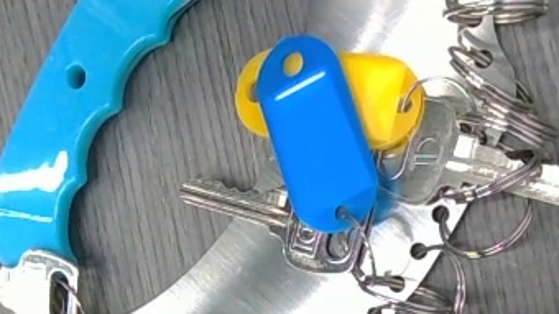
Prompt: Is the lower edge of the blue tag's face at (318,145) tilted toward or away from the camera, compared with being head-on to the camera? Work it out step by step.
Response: Normal (right, down, forward): [-0.50, -0.16, -0.85]
Result: toward

